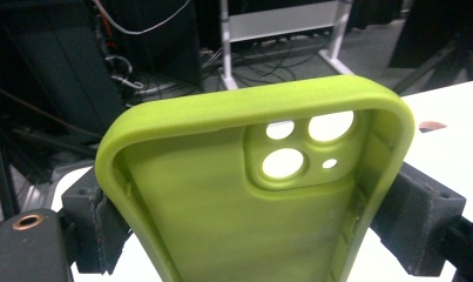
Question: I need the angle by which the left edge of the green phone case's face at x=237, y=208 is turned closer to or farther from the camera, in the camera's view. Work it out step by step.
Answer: Normal (right, down, forward): [0.09, 0.56, -0.82]
Result: 8 deg closer

